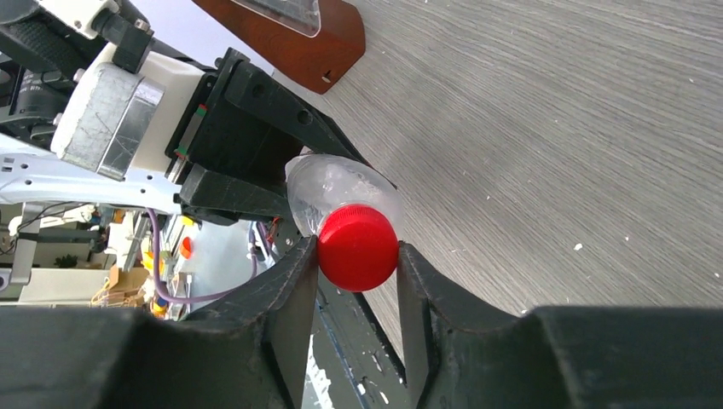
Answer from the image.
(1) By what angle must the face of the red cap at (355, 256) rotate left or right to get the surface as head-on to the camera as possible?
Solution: turn it left by 1 deg
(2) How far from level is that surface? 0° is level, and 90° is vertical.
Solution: 55 deg
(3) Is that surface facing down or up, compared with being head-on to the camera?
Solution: down
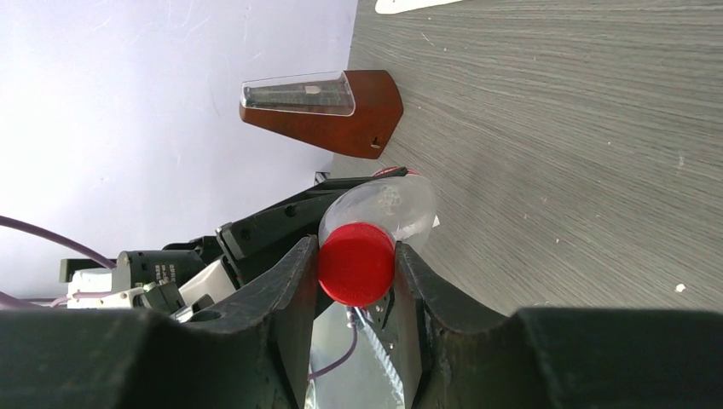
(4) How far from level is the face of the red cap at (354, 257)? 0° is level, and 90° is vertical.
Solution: 62 deg
